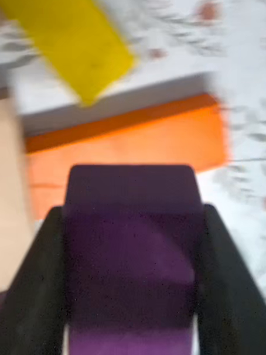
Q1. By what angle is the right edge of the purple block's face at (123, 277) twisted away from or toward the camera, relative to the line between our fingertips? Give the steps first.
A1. Normal (right, down, forward): (0.06, 0.55, -0.83)
Line between the fingertips: (1.00, -0.01, 0.01)
Result: away by 3 degrees

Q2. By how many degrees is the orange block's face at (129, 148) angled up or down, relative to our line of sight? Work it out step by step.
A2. Normal (right, down, forward): (0.24, 0.48, -0.84)
Result: down by 26 degrees

